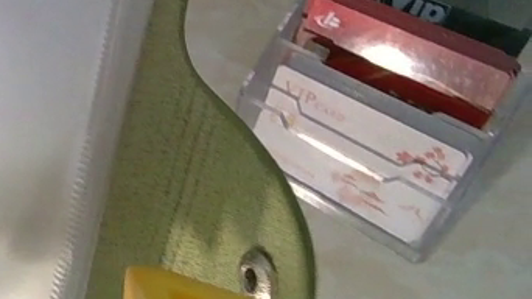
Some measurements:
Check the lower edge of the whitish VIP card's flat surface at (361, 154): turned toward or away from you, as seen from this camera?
away
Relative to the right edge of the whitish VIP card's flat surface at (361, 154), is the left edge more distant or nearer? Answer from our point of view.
more distant
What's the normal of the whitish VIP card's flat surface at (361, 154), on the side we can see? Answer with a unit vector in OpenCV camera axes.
[-0.44, 0.43, -0.79]
